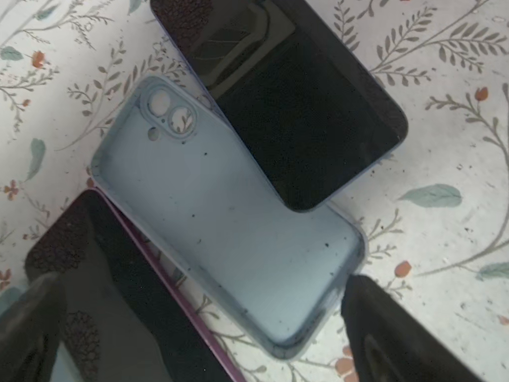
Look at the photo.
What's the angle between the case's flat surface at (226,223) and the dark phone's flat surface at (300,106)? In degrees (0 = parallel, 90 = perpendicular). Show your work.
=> Normal (right, down, forward): [-0.13, 0.04, -0.99]
Other normal: [-0.07, -0.04, -1.00]
Result: 6 degrees
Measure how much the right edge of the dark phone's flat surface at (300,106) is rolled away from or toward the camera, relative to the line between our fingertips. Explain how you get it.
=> Normal (right, down, forward): [-0.07, -0.04, -1.00]
Line between the fingertips: [0.99, -0.02, 0.16]
Result: 13 degrees toward
